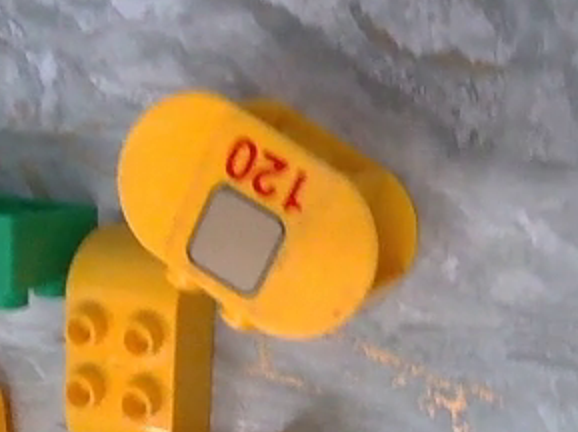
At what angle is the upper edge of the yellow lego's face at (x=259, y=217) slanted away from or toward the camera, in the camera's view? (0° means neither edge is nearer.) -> toward by 5°
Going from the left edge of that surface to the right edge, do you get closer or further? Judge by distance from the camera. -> closer
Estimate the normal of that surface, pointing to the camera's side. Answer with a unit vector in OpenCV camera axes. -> [-0.41, 0.07, -0.91]
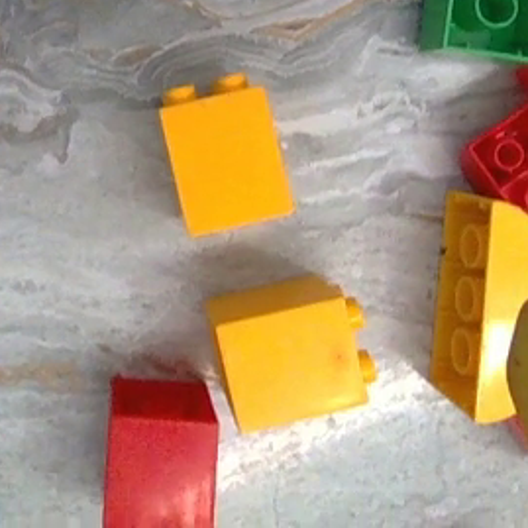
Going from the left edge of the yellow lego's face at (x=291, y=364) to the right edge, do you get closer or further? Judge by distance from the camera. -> further
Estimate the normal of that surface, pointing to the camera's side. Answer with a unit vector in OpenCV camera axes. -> [0.16, 0.17, -0.97]
